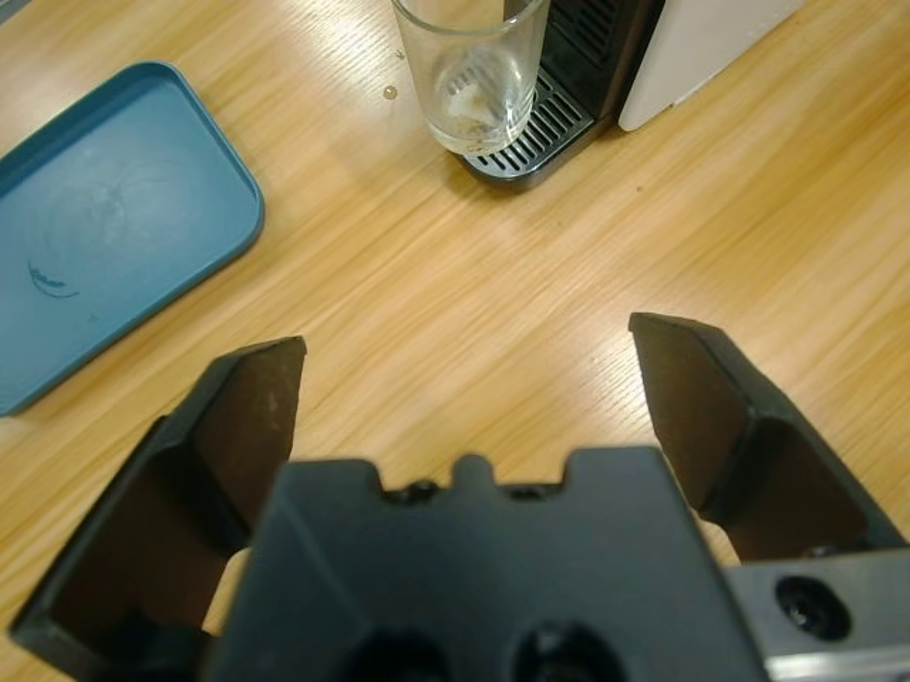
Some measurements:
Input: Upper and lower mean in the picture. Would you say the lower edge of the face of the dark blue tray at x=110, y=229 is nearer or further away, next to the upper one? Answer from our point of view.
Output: Nearer.
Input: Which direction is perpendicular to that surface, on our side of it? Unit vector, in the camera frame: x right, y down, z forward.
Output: [-0.06, -0.20, -0.98]
